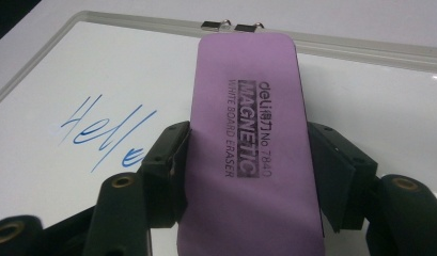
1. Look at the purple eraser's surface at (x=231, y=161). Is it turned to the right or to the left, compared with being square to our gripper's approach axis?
Left
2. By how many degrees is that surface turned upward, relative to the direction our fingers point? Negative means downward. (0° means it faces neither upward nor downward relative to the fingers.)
39
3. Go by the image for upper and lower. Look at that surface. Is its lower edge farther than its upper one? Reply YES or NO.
NO
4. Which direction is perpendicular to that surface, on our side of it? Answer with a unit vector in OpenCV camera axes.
x=-0.14, y=-0.37, z=-0.92
